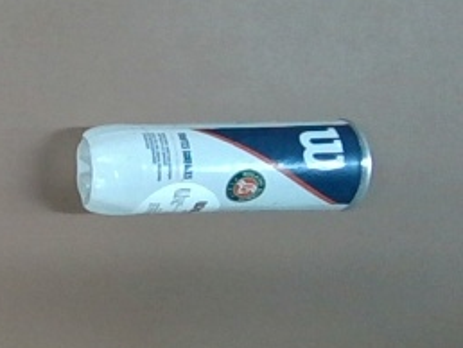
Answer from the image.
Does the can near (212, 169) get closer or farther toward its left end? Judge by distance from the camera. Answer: Closer
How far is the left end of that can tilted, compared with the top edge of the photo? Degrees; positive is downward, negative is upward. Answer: 1
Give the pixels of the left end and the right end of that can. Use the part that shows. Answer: (76, 171) and (370, 167)
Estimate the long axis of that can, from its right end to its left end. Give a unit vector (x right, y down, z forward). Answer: x=-0.93, y=0.01, z=-0.38
